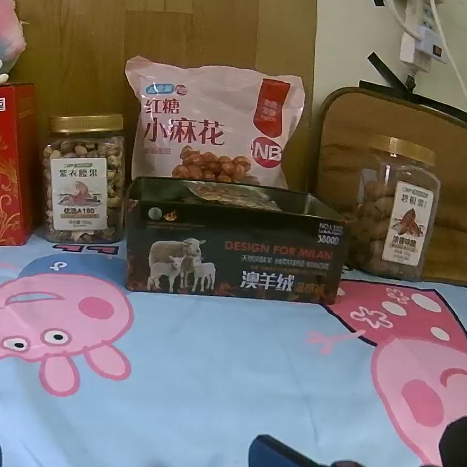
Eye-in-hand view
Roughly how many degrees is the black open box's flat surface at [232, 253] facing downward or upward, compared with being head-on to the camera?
Down by 20 degrees.

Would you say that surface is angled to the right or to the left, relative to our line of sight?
Right.

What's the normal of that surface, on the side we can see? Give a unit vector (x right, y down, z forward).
(0.16, 0.30, -0.94)

